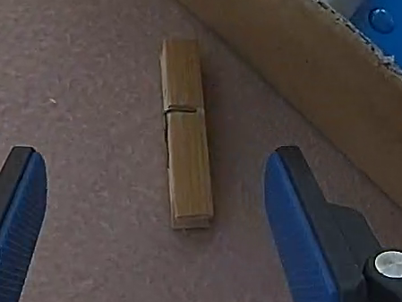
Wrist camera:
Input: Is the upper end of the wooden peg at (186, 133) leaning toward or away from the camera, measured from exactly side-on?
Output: Away.
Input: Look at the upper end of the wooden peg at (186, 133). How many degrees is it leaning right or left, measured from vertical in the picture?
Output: Left by 4°.
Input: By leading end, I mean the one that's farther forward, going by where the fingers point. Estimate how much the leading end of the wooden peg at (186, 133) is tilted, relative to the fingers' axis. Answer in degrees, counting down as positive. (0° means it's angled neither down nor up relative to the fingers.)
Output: -43
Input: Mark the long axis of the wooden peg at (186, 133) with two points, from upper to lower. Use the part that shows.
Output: (179, 36) and (192, 229)
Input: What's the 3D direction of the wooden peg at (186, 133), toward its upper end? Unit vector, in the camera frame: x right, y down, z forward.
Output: x=-0.08, y=-0.95, z=0.29
